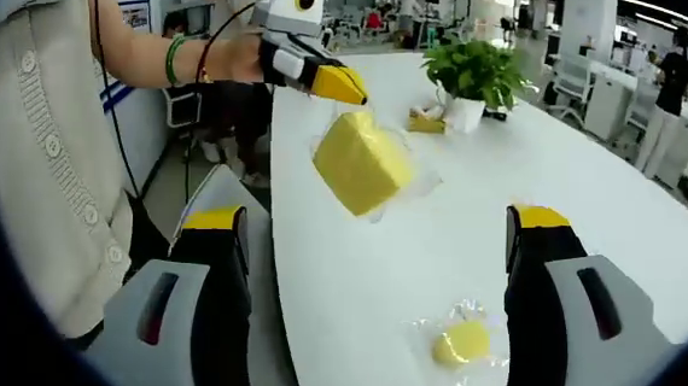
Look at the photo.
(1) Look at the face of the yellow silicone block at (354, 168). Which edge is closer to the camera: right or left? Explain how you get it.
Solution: Normal (right, down, forward): x=-0.60, y=0.33, z=-0.73
Result: The right edge
